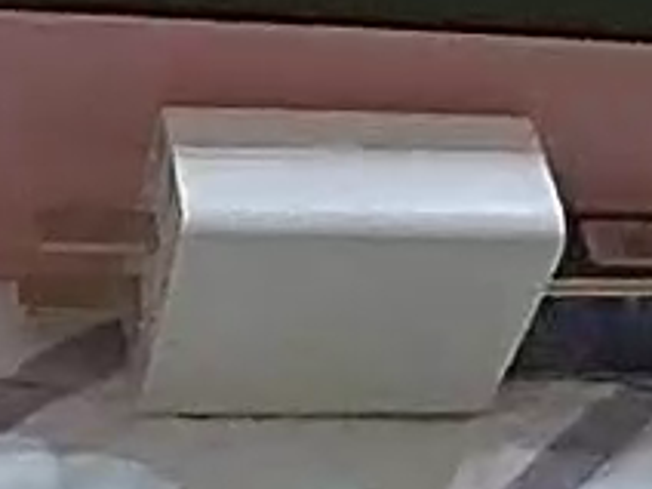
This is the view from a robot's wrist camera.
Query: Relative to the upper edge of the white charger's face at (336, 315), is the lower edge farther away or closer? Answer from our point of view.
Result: Farther away.
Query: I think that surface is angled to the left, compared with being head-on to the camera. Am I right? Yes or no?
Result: No.
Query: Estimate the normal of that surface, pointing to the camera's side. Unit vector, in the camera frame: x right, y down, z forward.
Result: (0.20, 0.68, -0.71)
